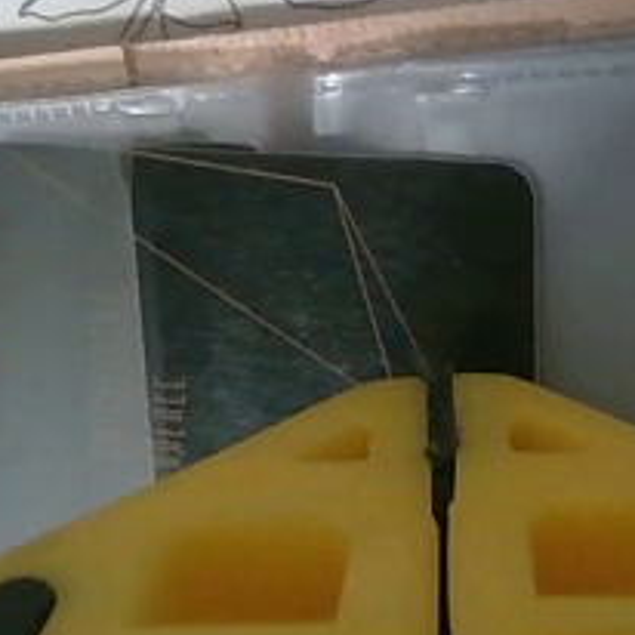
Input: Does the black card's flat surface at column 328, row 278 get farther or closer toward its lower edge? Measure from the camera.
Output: Farther
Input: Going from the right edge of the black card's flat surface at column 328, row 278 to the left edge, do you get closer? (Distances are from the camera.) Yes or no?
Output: No
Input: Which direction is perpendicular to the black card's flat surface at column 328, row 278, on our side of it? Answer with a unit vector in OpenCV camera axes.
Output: x=-0.44, y=0.17, z=-0.88
